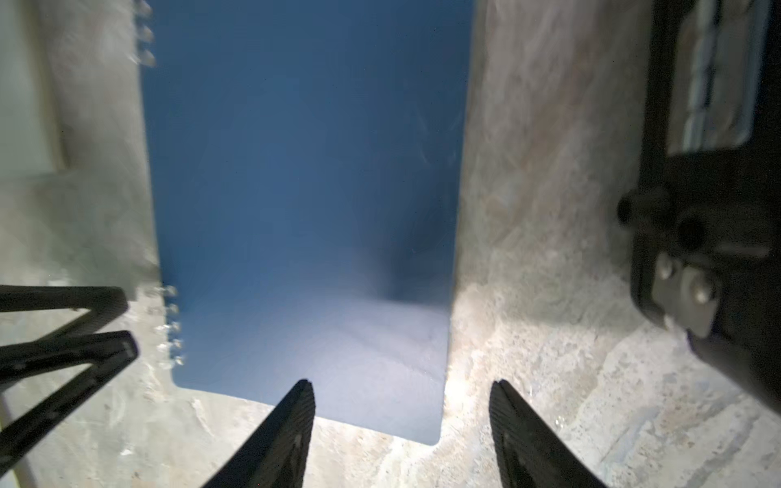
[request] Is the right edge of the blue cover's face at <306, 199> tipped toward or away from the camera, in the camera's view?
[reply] Toward
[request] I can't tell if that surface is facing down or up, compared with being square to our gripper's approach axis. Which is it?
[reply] Up
